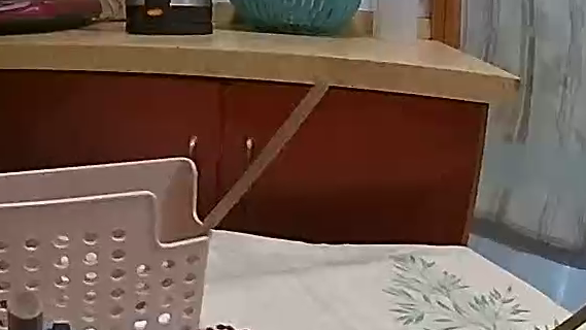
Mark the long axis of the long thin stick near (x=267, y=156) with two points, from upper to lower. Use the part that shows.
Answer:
(x=326, y=81) and (x=205, y=229)
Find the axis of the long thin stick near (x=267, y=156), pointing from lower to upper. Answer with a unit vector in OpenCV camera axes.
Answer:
[0.63, -0.72, -0.28]
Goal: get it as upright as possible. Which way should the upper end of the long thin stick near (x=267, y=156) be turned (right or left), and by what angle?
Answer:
turn it left by 34 deg
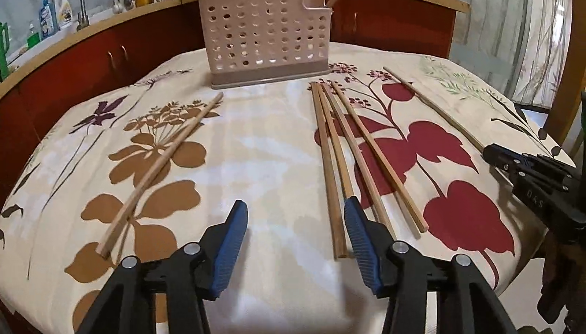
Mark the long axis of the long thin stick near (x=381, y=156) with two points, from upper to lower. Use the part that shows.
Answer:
(x=331, y=83) and (x=424, y=233)
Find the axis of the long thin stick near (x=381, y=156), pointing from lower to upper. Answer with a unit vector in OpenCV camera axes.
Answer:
[-0.14, -0.69, 0.71]
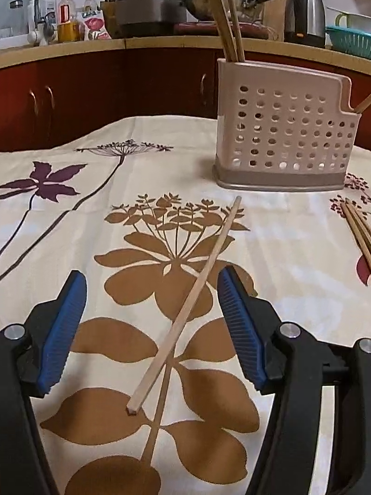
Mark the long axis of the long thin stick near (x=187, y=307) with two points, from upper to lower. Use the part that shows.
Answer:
(x=238, y=196) and (x=127, y=413)
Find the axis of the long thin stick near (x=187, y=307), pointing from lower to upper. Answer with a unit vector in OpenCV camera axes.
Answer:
[0.36, -0.61, 0.71]
